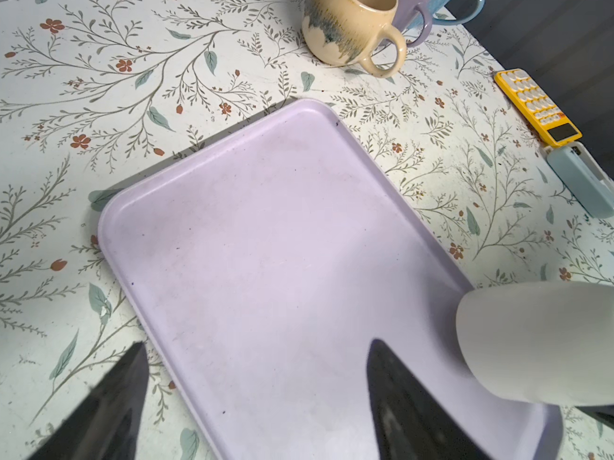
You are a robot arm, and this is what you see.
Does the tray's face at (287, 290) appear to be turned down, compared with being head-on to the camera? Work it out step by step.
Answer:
Normal (right, down, forward): (0.43, -0.30, -0.85)
Result: no
